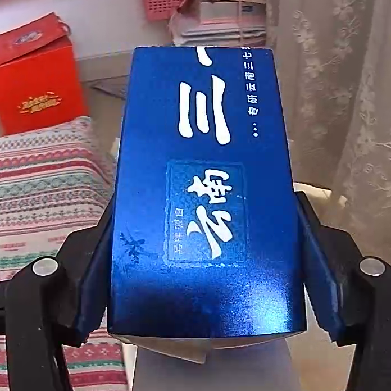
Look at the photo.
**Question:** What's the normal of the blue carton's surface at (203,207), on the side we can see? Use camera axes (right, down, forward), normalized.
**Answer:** (0.05, -0.31, -0.95)

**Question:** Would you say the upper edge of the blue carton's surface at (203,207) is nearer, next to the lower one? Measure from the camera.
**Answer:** no

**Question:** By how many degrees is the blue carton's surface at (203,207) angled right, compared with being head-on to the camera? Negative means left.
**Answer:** 4

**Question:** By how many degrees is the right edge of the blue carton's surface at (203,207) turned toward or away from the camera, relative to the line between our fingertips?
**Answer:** 5 degrees away from the camera

